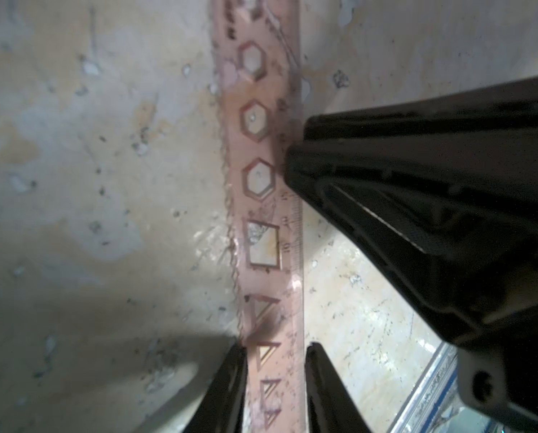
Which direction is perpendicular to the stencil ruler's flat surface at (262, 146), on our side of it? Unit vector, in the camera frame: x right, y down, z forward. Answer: (0.51, 0.20, -0.84)
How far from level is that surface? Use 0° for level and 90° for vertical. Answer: 0 degrees.
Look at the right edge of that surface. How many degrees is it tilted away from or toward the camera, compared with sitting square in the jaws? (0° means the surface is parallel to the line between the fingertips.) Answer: 33 degrees away from the camera.
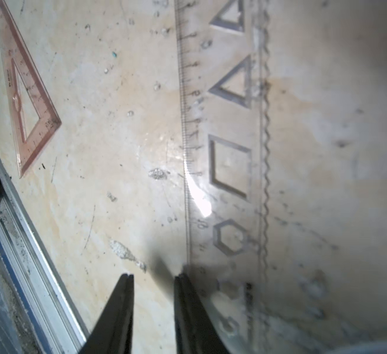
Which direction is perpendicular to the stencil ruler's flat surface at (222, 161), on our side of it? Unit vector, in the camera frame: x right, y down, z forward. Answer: (-0.33, 0.18, -0.93)
